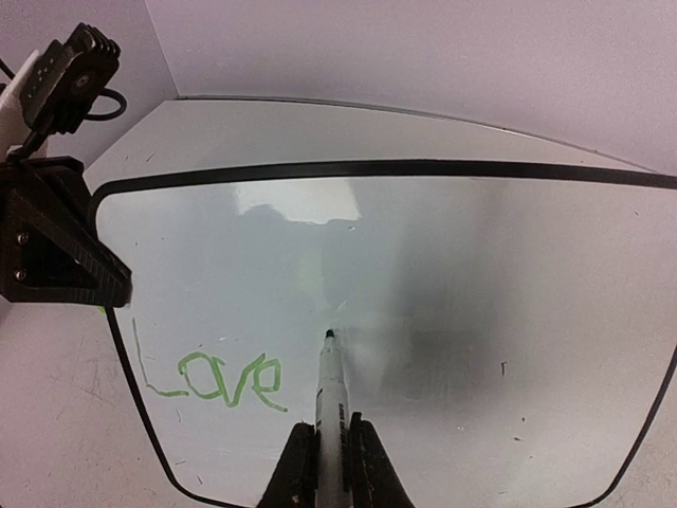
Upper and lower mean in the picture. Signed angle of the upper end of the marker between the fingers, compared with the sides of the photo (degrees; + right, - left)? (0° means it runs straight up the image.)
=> -1
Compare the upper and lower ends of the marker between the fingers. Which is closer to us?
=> lower
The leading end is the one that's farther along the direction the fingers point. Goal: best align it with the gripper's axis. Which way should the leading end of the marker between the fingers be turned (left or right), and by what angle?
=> 0 degrees
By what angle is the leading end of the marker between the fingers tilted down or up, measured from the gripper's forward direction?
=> 18 degrees down
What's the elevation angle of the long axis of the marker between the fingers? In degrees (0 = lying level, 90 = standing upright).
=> 41 degrees
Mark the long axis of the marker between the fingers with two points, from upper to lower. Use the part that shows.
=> [330, 330] and [332, 507]
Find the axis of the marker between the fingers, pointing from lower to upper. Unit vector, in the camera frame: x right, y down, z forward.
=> x=-0.02, y=-0.15, z=0.99
